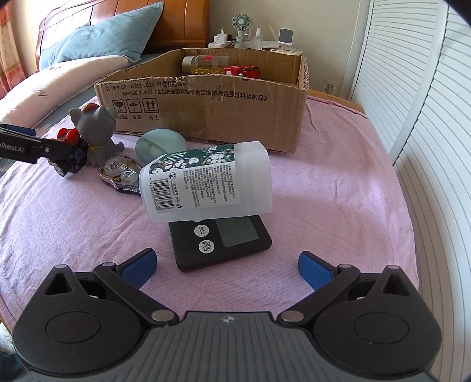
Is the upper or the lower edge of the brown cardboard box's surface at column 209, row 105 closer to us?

The upper edge

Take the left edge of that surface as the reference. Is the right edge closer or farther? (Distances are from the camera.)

Closer

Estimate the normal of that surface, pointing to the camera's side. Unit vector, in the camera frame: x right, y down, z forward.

x=-0.25, y=0.69, z=-0.68

